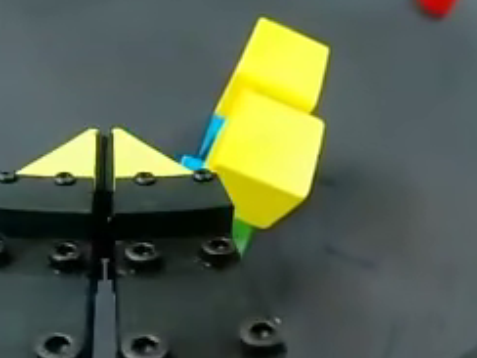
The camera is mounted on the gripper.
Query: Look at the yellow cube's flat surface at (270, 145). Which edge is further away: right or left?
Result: the right edge
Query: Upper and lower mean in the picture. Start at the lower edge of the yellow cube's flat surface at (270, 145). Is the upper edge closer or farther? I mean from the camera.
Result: farther
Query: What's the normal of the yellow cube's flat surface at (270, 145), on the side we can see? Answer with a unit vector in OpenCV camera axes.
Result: [0.30, -0.37, -0.88]
